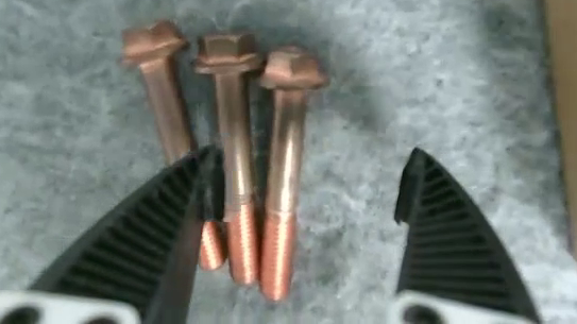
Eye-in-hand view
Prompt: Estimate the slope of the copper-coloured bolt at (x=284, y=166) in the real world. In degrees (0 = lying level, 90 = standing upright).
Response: 3°

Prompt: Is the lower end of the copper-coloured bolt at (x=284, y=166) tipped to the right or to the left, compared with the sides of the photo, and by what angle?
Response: To the left by 6°

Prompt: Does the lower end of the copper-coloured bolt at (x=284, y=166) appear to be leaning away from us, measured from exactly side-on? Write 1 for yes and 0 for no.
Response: 1

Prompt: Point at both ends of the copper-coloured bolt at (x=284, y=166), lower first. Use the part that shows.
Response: (x=271, y=299) and (x=296, y=47)

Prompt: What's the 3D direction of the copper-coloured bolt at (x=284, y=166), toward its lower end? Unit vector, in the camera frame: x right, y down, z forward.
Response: x=-0.10, y=0.93, z=0.37

